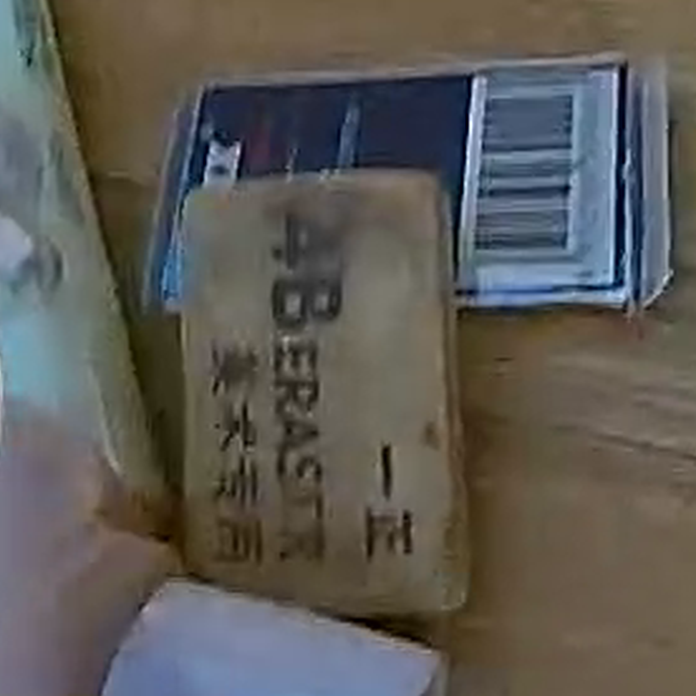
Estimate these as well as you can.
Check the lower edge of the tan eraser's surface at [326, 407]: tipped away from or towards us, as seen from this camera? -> Towards
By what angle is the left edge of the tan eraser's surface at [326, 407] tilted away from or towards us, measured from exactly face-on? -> 14° away
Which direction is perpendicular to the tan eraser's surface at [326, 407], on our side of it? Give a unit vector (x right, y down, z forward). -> (-0.22, -0.19, -0.96)
